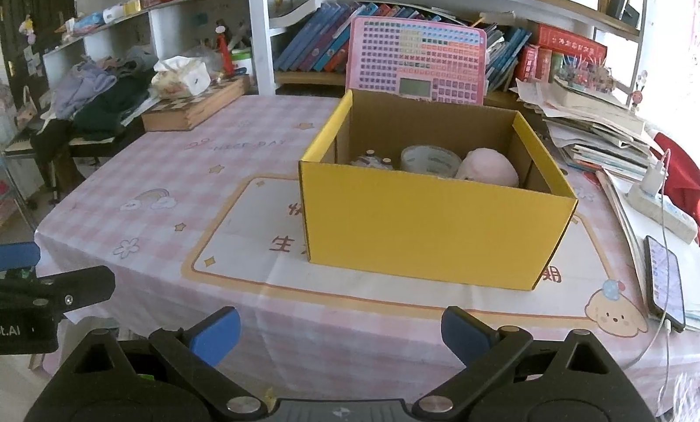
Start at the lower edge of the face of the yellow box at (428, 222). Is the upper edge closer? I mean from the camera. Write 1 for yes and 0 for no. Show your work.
Normal (right, down, forward): x=-0.18, y=0.60, z=-0.77
Result: 1
